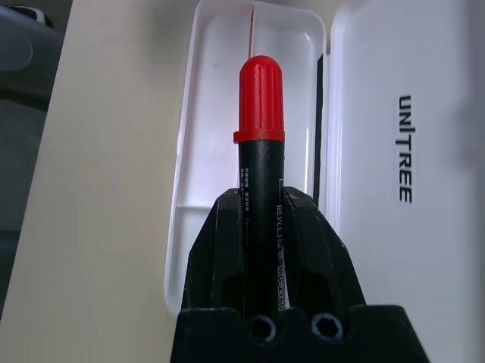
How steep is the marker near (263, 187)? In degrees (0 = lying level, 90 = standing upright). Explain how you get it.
Ends: upper (258, 56); lower (267, 320)
Axis, lower to upper (right, down, forward): x=-0.03, y=-1.00, z=0.04
Up: x=0.10, y=-0.15, z=-0.98
Result: 6 degrees.

